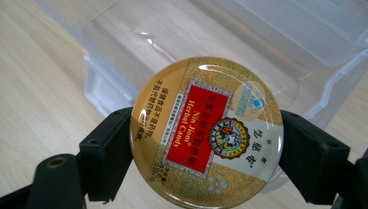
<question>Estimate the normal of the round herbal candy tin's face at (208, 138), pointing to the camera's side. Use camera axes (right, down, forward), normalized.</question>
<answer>[-0.06, -0.16, -0.99]</answer>
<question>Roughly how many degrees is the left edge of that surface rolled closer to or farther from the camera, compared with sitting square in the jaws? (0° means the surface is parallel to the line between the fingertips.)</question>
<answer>4° farther from the camera</answer>
